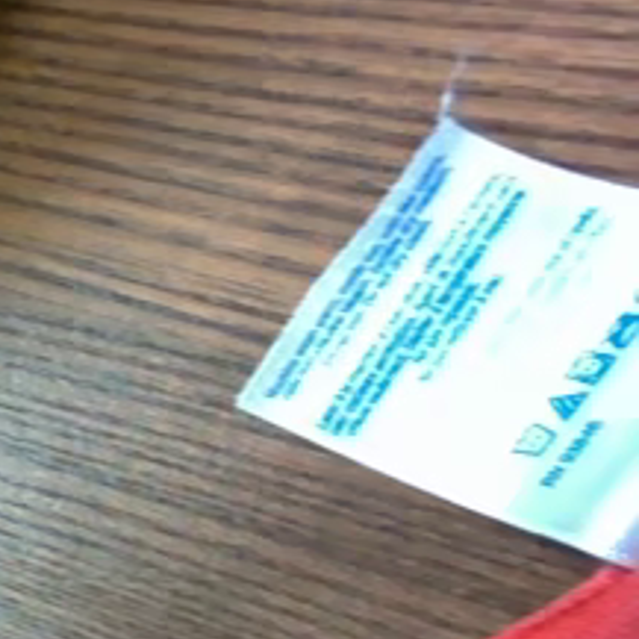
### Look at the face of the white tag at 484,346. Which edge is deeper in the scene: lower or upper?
upper

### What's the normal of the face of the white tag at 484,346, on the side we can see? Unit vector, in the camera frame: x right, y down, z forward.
x=-0.04, y=-0.18, z=-0.98

